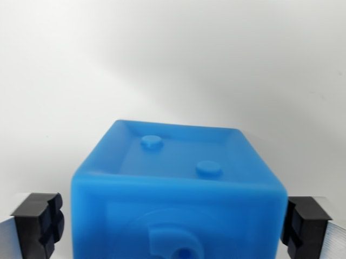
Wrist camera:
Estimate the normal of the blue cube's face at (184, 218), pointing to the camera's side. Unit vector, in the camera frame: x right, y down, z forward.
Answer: [0.01, 0.25, -0.97]
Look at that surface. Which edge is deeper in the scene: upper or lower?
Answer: the lower edge
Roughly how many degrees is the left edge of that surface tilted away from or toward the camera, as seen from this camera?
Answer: toward the camera by 3°
